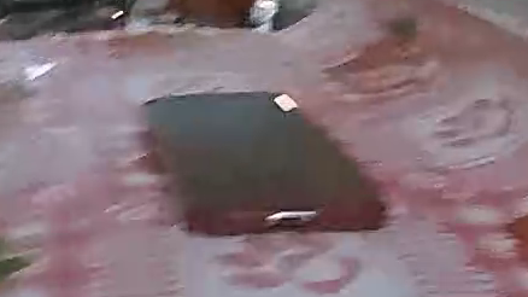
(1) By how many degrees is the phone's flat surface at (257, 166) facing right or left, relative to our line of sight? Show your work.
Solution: Normal (right, down, forward): [0.04, -0.94, -0.35]
Result: 5 degrees right
